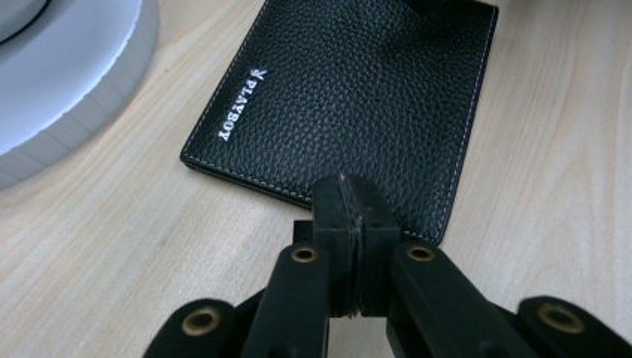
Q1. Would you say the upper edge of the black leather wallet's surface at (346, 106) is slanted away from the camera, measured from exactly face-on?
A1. yes

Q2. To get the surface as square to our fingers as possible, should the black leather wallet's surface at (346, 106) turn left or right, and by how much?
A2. 0 deg

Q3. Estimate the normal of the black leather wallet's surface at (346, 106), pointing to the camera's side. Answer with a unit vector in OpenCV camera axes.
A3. [0.00, -0.35, -0.94]

